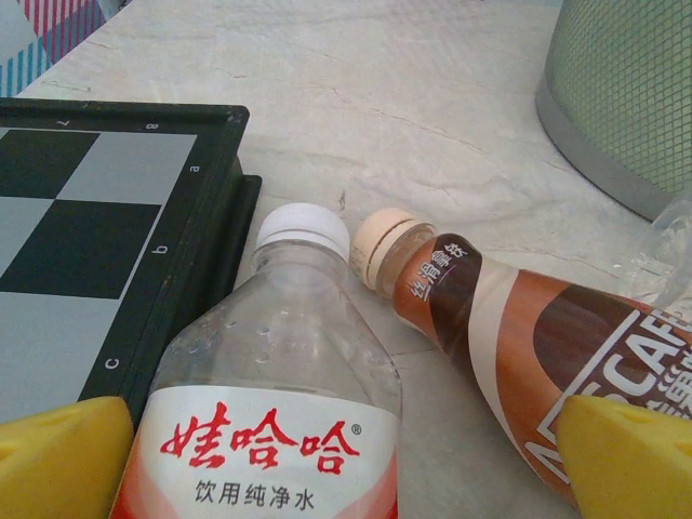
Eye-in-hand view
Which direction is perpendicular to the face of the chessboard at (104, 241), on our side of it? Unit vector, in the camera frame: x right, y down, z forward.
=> (0.02, -0.62, -0.79)
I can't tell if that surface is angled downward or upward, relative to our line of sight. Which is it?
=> up
